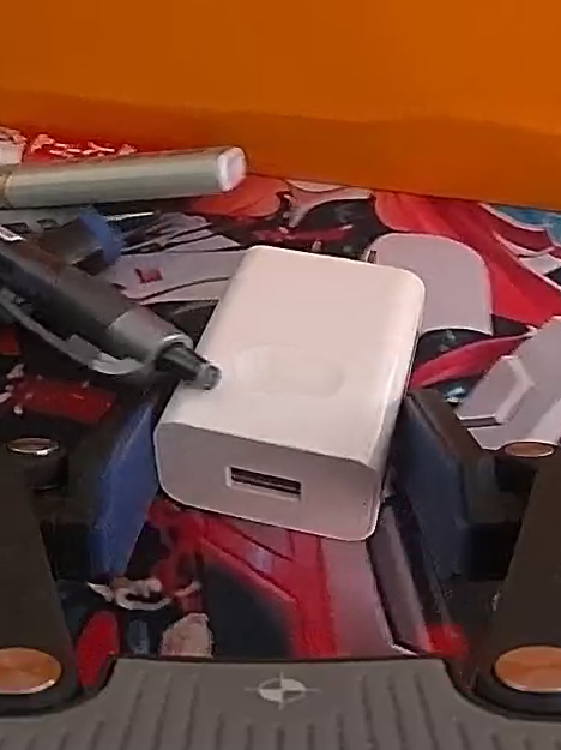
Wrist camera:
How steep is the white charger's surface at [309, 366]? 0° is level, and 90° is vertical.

6°

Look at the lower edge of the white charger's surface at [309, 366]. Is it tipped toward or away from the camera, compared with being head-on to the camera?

Toward

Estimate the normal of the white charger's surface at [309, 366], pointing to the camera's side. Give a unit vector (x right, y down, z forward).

(-0.06, -0.64, -0.77)

